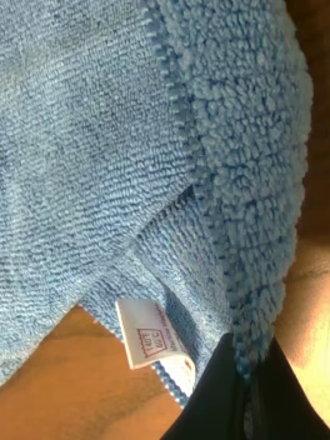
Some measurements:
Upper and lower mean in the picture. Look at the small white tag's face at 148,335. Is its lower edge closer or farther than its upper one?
Closer.
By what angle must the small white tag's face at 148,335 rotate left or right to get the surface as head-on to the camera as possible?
Turn it left by 10 degrees.
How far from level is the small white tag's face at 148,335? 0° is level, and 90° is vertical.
60 degrees.
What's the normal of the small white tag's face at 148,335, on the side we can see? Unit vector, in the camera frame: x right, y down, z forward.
[0.22, -0.44, -0.87]
